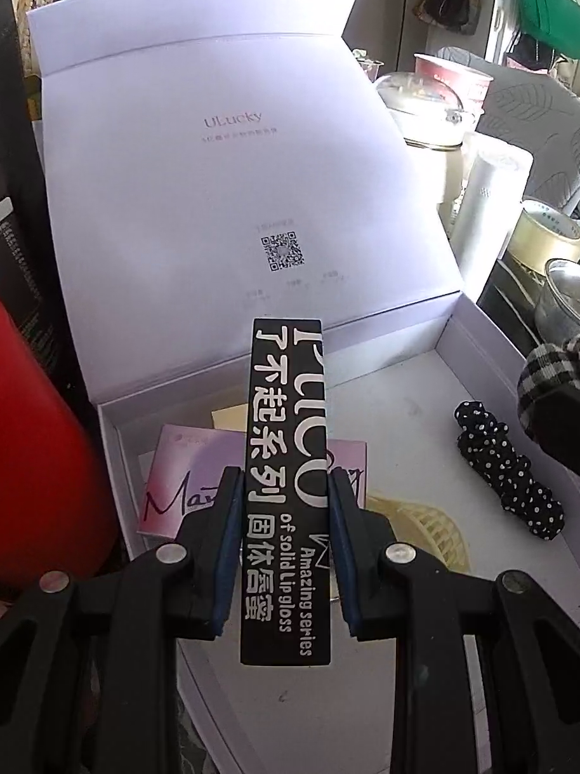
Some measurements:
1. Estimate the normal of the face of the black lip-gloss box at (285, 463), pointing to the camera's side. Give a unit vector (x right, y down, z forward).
(0.05, -0.47, -0.88)
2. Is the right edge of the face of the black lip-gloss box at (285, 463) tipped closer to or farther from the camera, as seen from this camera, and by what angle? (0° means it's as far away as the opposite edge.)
farther by 2°
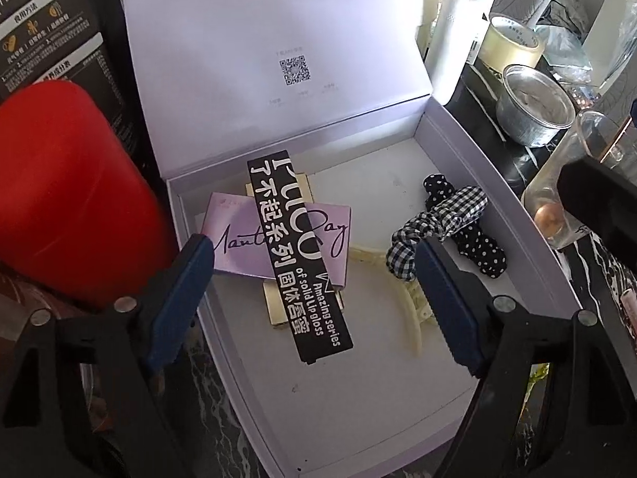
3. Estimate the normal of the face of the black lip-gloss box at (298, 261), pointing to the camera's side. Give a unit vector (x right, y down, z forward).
(0.02, -0.33, -0.94)
